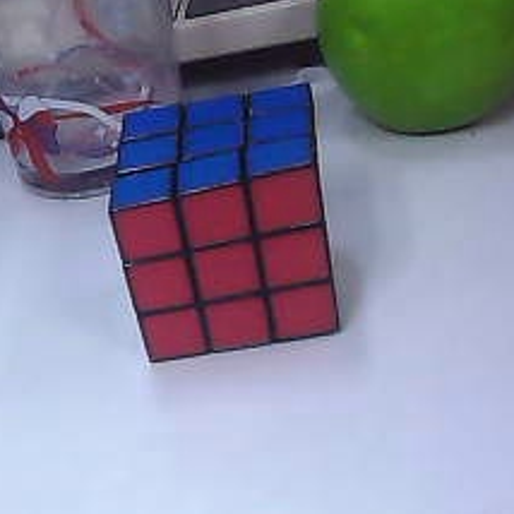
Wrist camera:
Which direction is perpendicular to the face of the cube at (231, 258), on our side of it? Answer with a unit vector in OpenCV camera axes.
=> x=0.09, y=0.52, z=-0.85
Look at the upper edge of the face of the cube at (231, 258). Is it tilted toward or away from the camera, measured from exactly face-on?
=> Toward.
